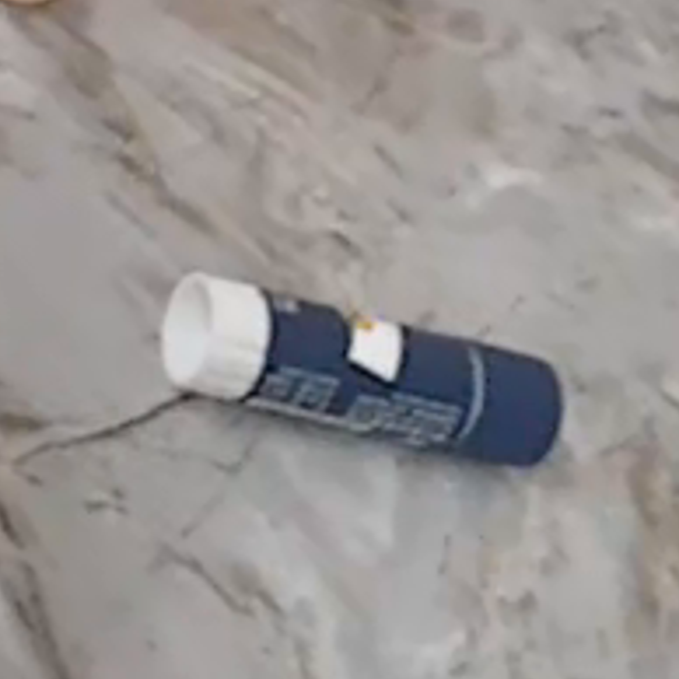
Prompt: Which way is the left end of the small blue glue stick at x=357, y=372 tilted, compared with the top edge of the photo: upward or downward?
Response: up

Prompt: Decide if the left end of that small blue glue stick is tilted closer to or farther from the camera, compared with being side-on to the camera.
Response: closer

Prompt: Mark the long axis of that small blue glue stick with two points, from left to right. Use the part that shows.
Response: x=160, y=322 and x=560, y=425

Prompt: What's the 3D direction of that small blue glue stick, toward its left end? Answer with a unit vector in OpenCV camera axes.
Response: x=-0.85, y=-0.20, z=-0.49

